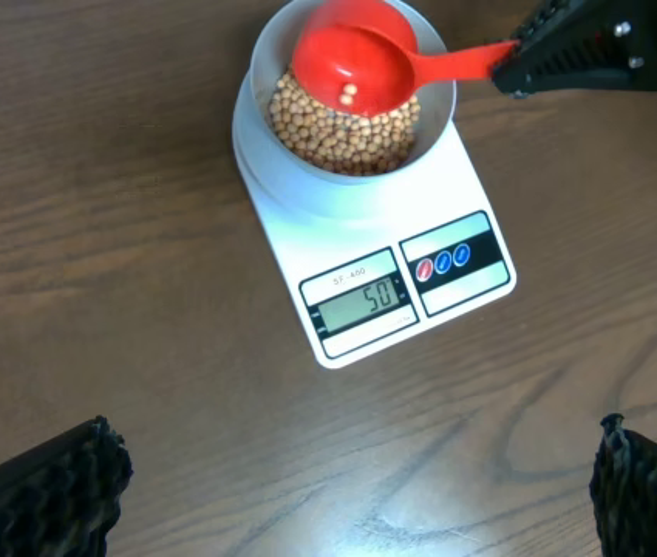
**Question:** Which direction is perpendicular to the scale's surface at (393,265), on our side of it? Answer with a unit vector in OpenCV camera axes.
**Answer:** x=0.12, y=-0.05, z=-0.99

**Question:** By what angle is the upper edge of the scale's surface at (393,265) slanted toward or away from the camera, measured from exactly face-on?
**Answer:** away by 4°

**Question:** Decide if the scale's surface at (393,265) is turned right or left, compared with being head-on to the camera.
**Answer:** right

